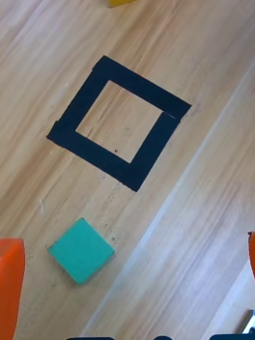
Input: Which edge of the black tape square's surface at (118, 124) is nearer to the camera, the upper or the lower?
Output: lower
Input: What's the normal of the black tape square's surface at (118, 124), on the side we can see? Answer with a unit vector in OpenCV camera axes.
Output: x=-0.01, y=-0.29, z=-0.96
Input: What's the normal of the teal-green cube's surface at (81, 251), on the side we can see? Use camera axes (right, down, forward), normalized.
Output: x=-0.01, y=-0.30, z=-0.95
